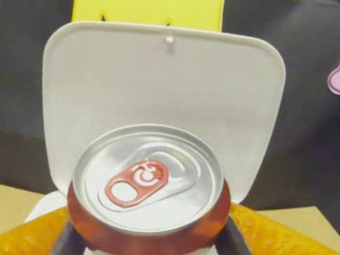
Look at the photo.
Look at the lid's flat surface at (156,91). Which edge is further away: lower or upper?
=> The lower edge
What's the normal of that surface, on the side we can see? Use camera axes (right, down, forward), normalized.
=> [0.03, 0.44, -0.90]
